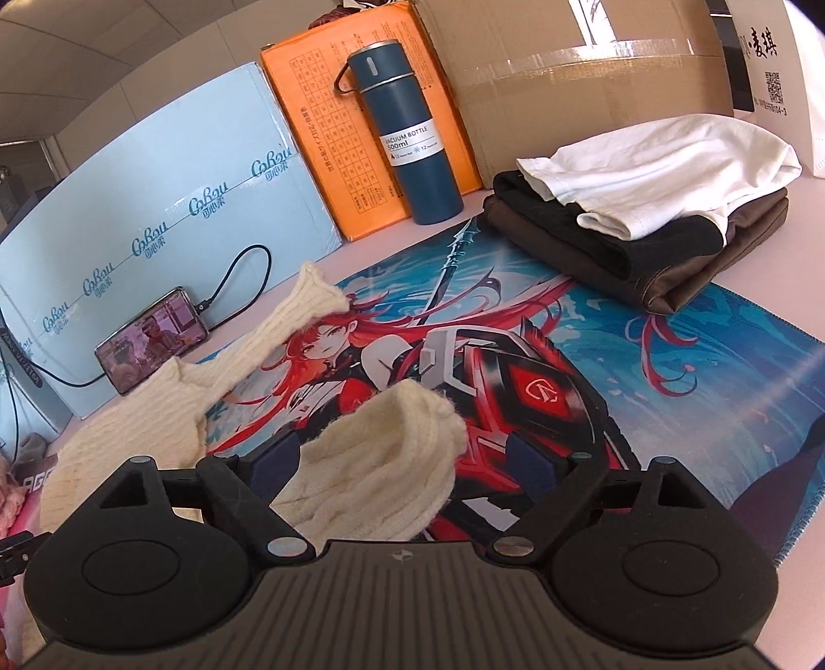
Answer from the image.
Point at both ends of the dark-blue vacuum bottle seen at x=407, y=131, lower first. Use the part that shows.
x=443, y=220 and x=367, y=45

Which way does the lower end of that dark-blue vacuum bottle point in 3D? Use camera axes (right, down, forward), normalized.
(0.36, 0.76, 0.54)

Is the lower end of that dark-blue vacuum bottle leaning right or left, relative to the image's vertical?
right

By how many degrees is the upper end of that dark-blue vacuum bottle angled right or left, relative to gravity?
1 degree left

